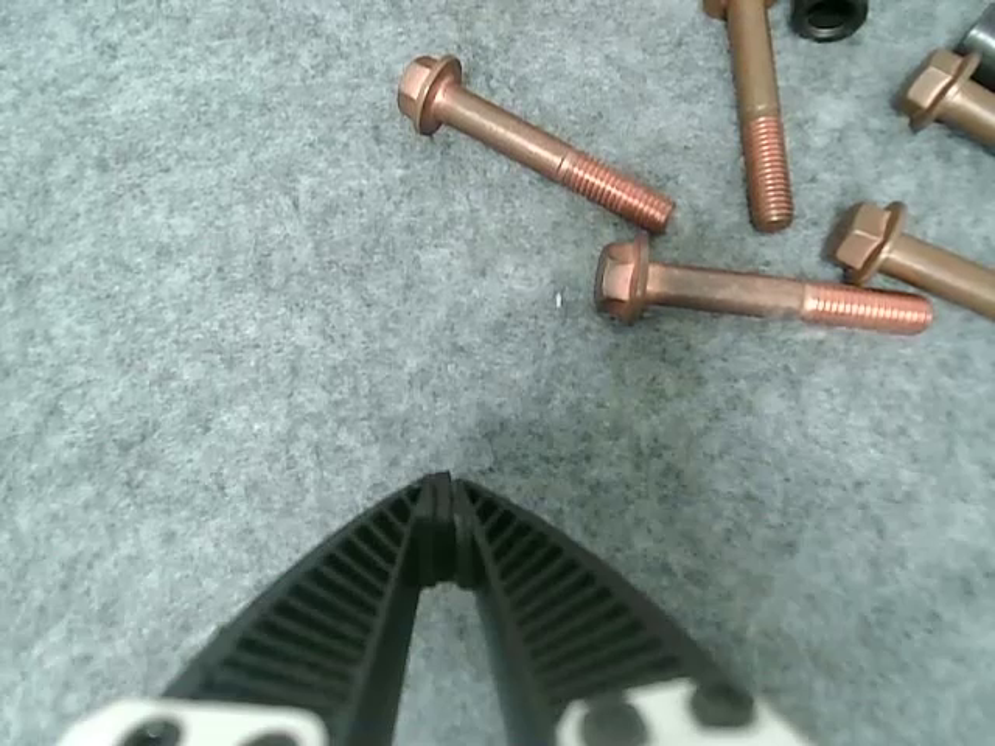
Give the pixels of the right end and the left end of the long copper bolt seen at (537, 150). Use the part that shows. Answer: (667, 221) and (402, 75)
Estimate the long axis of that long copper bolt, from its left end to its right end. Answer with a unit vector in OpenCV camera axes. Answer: x=0.85, y=0.51, z=-0.11
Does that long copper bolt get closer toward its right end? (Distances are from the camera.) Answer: Yes.
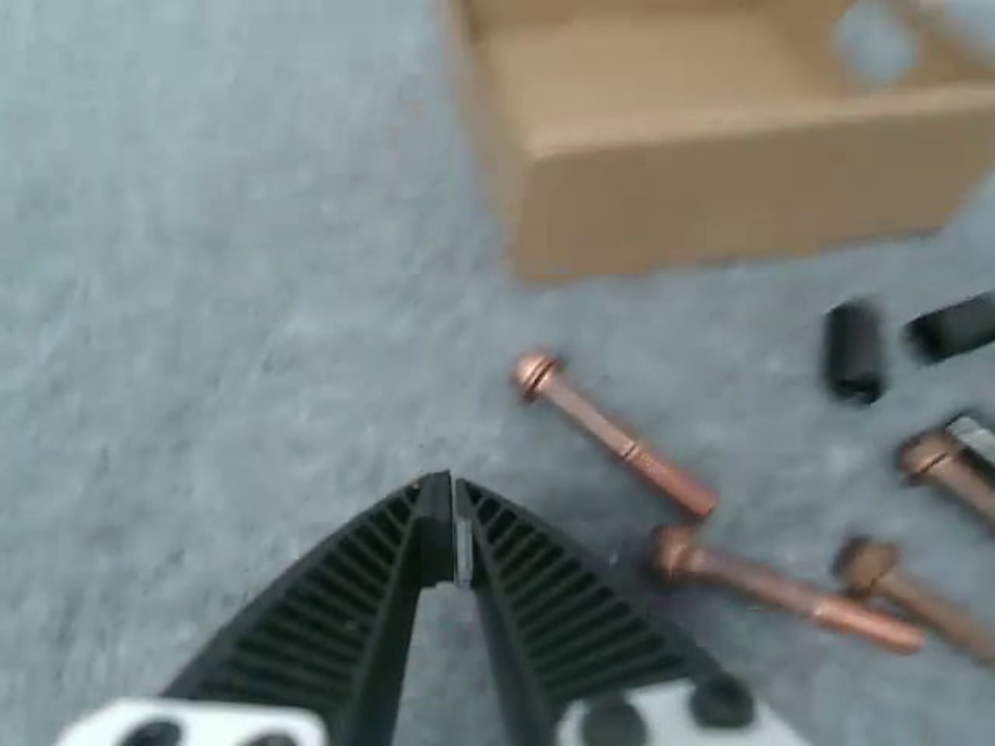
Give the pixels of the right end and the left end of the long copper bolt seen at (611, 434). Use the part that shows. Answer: (712, 511) and (517, 362)
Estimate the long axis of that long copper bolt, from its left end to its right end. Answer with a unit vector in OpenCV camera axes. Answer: x=0.76, y=0.59, z=-0.28
